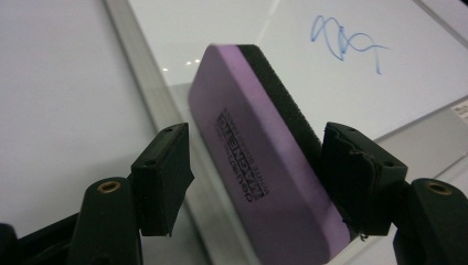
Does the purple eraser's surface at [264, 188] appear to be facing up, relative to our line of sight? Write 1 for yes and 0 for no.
0
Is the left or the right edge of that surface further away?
left
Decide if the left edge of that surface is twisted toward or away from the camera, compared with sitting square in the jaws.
away
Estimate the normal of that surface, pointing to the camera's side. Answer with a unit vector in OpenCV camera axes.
(-0.77, 0.17, -0.61)
